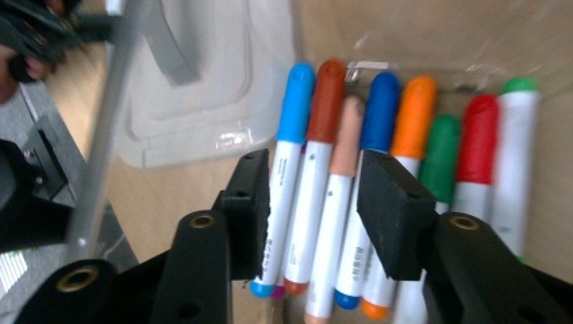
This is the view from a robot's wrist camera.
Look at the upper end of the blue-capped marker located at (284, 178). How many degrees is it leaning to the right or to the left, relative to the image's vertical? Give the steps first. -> Ends: upper (301, 63); lower (266, 298)
Result: 8 deg to the right
